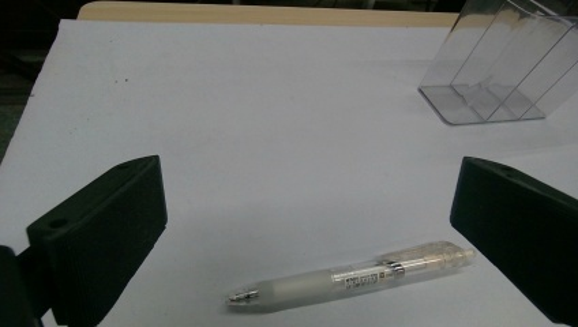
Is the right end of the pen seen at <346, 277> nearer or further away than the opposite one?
further away
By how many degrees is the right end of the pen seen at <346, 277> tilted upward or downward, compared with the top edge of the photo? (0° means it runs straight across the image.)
up by 12 degrees
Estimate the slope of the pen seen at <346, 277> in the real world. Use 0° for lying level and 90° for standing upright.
3 degrees
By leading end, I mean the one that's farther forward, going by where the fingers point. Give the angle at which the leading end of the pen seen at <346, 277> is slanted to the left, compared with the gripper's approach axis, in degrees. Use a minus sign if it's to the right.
-71
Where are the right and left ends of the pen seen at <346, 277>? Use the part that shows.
<473, 249> and <227, 303>
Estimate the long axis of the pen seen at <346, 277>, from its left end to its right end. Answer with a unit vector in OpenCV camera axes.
(0.95, -0.07, 0.31)
